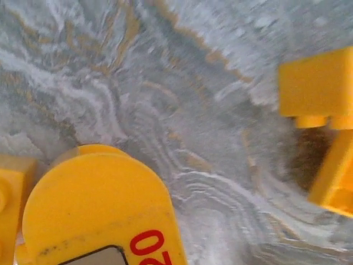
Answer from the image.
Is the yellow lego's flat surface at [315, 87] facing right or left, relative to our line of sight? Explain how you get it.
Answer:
Normal (right, down, forward): [-0.94, 0.13, -0.32]
Result: left
